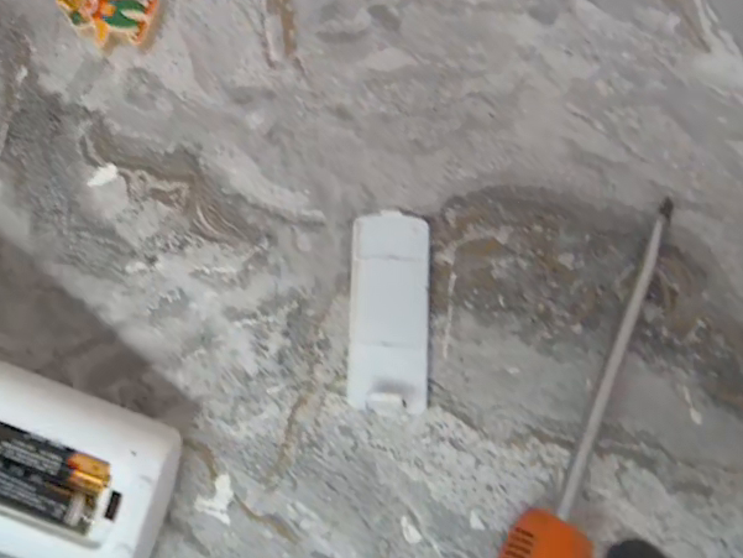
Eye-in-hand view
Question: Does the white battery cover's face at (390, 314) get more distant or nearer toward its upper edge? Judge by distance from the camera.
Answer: more distant

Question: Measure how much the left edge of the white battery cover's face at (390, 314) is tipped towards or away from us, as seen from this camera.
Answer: 5° away

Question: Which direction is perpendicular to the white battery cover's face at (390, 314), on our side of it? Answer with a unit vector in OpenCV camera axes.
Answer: (-0.11, -0.21, -0.97)

